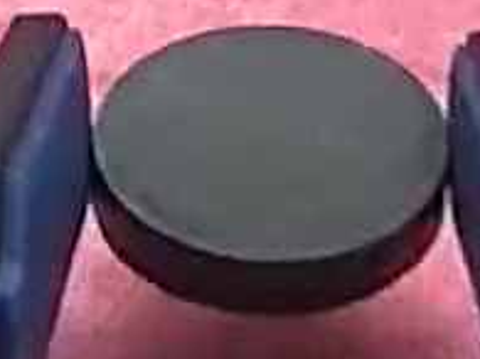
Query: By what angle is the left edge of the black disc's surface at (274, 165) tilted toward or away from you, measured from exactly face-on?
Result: 0 degrees
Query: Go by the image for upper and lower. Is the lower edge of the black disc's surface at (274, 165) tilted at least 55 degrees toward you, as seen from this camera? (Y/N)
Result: N
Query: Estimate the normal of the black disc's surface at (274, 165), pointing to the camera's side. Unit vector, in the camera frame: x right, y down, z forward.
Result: x=-0.01, y=-0.70, z=-0.72
